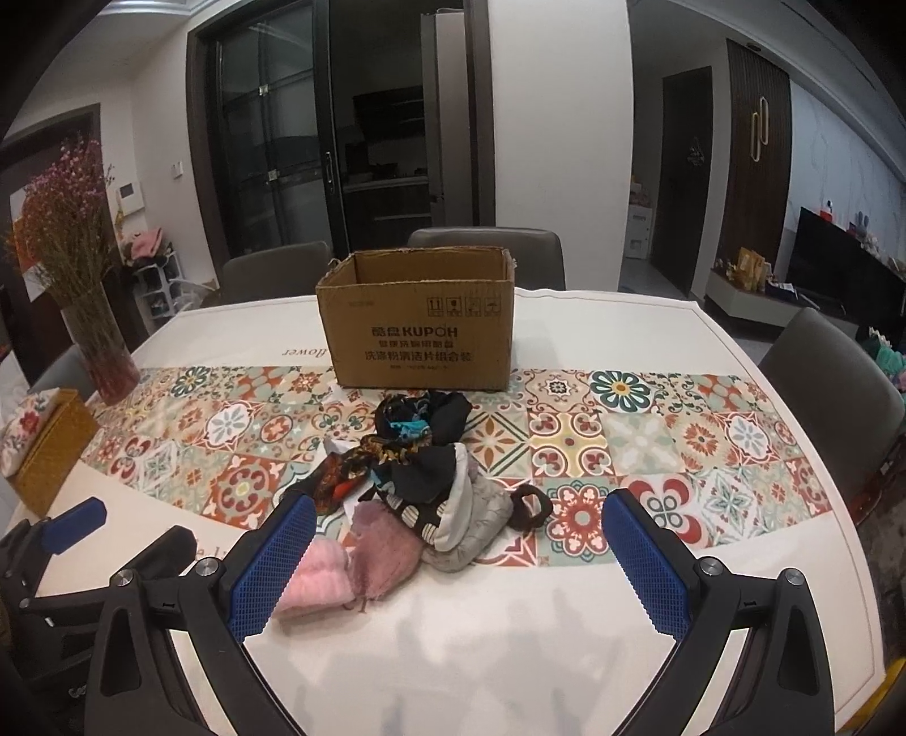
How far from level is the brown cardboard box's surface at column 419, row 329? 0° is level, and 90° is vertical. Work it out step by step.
Normal (right, down, forward): x=-0.10, y=0.58, z=-0.81
Up: x=-0.05, y=-0.81, z=-0.58
Result: 90°.
